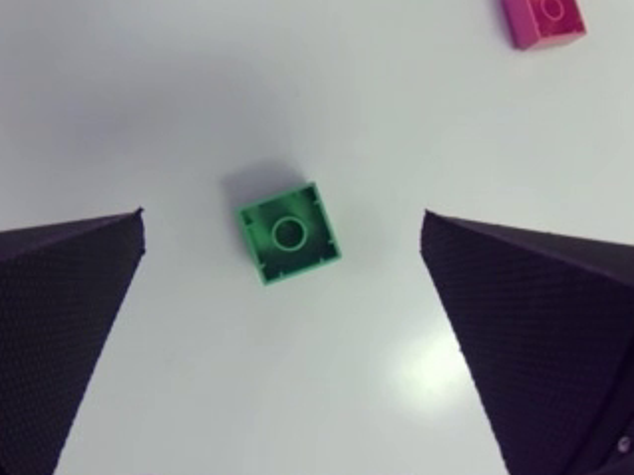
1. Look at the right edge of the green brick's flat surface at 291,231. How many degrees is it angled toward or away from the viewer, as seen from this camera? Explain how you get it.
Normal (right, down, forward): (-0.02, -0.06, -1.00)
Result: 4 deg toward
